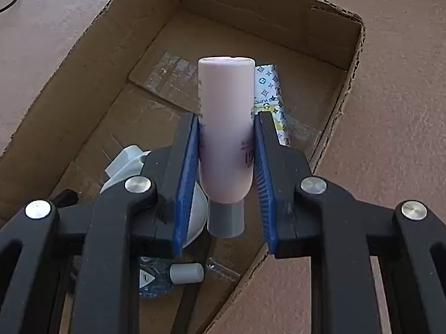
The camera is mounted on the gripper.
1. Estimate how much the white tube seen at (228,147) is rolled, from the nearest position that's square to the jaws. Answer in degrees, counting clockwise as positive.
0
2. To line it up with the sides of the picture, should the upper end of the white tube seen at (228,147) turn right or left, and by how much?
0 degrees
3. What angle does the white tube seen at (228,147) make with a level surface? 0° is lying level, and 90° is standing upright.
36 degrees
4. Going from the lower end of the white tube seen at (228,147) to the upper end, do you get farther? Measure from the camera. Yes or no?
No
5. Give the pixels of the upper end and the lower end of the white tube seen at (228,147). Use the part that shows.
(228,56) and (227,237)
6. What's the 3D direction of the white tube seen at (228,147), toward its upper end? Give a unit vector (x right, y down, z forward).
(0.00, -0.90, -0.43)
